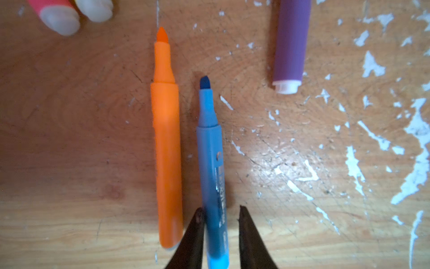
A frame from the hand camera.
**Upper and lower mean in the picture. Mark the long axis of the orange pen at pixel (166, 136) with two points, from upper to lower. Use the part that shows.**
(161, 27) and (172, 247)

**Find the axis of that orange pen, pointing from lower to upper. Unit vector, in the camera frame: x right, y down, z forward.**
(0.00, -0.98, -0.20)

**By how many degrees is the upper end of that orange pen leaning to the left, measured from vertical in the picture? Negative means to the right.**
3

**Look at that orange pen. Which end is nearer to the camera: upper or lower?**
upper

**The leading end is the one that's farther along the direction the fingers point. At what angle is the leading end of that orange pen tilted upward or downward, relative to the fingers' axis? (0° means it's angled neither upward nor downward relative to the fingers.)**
up by 73 degrees

